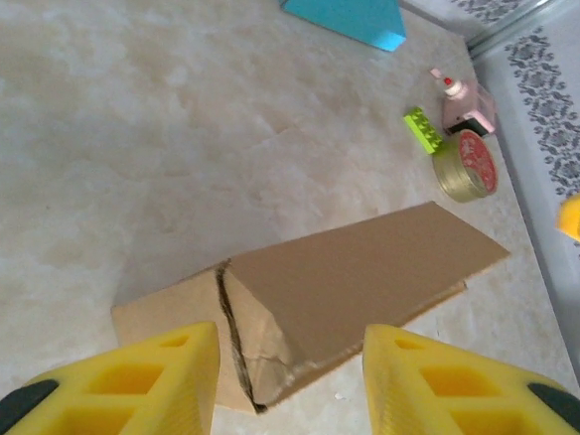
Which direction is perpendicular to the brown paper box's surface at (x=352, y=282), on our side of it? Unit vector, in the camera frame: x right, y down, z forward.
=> x=0.28, y=-0.81, z=-0.52
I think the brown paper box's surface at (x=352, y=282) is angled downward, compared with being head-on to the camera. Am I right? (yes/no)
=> No.
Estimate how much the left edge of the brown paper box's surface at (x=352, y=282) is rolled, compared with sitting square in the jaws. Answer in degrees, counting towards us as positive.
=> 16
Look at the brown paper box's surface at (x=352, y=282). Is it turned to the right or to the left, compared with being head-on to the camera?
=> Right.
